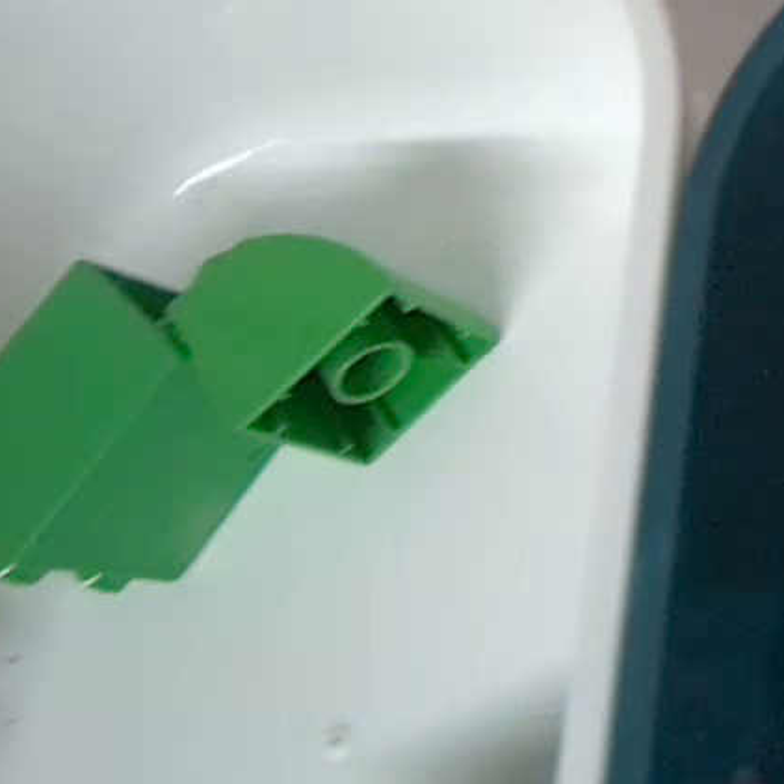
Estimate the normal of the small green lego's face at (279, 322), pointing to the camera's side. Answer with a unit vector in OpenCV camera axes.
[-0.58, -0.23, -0.78]

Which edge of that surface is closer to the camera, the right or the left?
the right edge

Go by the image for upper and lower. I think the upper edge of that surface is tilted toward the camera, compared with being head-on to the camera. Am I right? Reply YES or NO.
NO

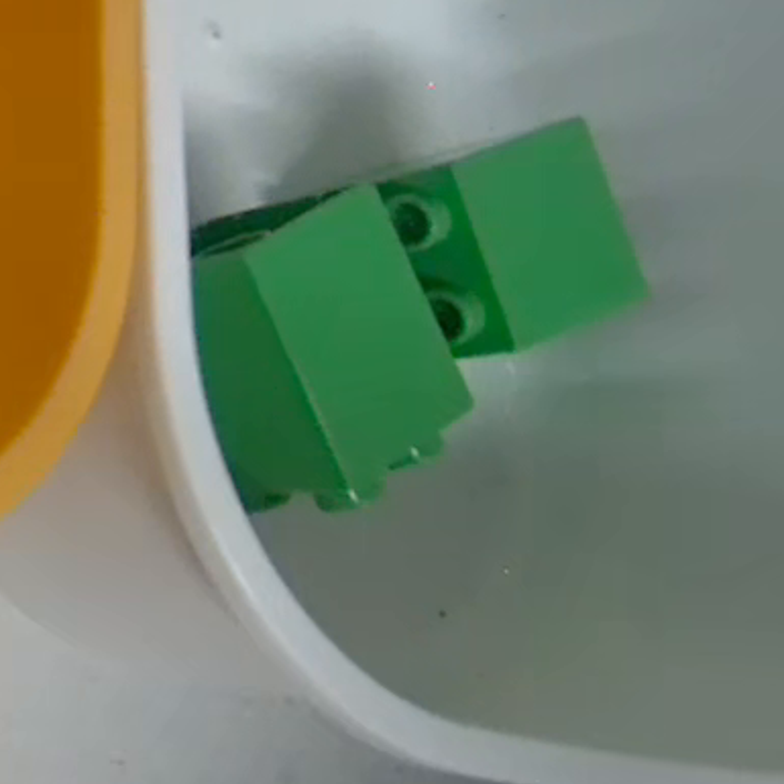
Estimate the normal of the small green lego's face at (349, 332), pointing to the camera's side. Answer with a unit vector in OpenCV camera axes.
[0.78, -0.12, -0.62]

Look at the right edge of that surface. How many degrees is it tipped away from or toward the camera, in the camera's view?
51 degrees away from the camera

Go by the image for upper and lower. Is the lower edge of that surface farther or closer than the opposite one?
closer

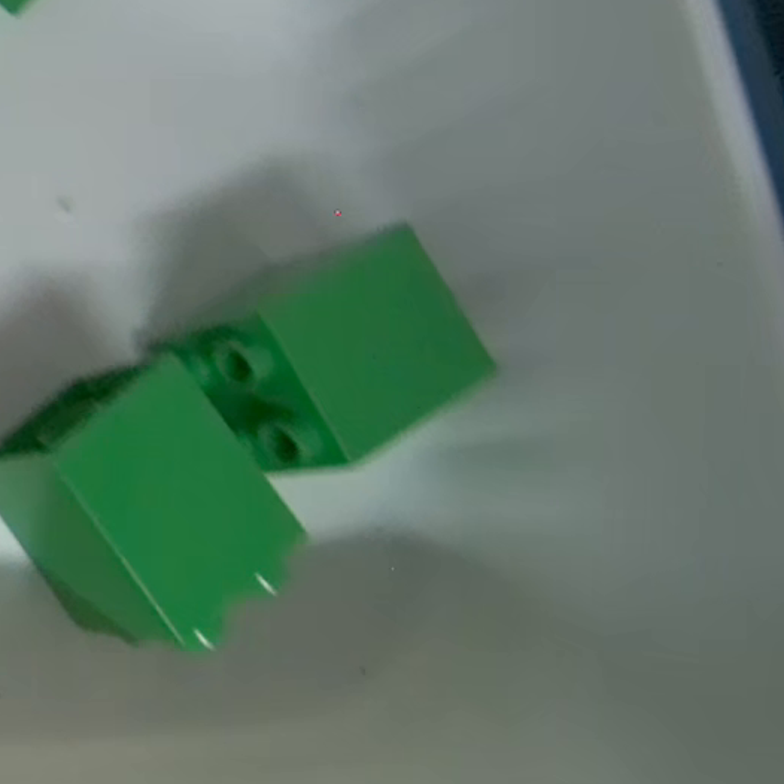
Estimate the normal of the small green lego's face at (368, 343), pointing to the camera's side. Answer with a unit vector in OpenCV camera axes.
[0.69, -0.15, -0.71]

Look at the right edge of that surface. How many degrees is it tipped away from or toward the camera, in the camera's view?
44 degrees away from the camera

